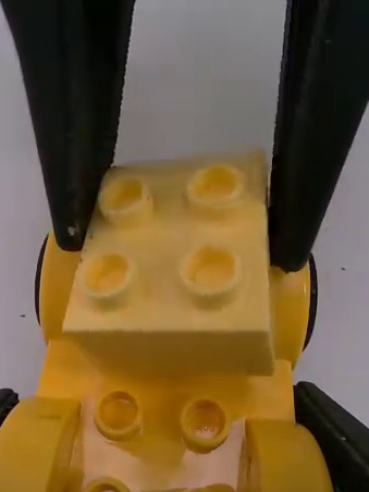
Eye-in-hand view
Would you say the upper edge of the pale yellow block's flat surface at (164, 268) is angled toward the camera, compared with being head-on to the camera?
No.
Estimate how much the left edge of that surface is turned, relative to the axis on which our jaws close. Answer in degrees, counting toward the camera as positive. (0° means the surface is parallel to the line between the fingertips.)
-8
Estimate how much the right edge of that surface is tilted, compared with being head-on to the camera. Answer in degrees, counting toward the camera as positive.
7
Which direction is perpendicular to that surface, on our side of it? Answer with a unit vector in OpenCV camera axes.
(-0.07, -0.48, -0.87)
